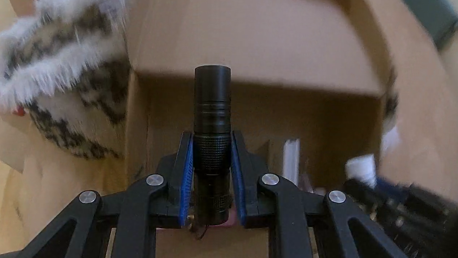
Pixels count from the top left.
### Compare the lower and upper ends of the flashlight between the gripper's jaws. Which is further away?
The lower end.

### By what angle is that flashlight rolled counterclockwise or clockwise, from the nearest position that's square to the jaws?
1 degree counterclockwise.

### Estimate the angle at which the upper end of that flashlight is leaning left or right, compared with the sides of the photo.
0 degrees.

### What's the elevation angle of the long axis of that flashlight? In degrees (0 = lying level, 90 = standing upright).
24 degrees.

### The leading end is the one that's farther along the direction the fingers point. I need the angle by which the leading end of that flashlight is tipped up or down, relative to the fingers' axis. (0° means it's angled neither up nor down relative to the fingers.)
67 degrees up.

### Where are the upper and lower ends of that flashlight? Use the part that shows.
(211, 65) and (212, 229)

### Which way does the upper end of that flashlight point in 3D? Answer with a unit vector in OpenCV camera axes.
(-0.01, -1.00, -0.09)

